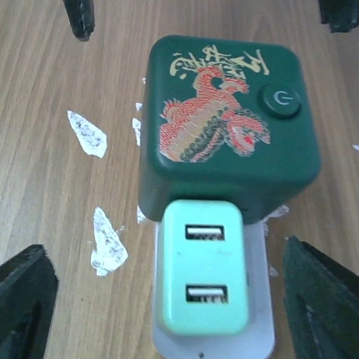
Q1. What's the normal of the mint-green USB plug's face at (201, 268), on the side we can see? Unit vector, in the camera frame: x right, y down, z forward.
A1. x=0.10, y=-0.34, z=-0.94

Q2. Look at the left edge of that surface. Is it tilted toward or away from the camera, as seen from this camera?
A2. toward the camera

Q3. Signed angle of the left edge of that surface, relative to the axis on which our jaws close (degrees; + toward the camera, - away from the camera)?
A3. 5

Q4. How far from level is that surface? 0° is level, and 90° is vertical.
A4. 2 degrees

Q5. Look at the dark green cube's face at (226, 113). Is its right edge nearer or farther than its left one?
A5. farther

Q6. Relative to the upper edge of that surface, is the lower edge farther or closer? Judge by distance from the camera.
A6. closer

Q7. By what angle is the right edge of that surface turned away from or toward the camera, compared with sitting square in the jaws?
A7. 7 degrees away from the camera

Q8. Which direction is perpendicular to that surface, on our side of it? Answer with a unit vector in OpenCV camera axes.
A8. x=0.15, y=-0.34, z=-0.93

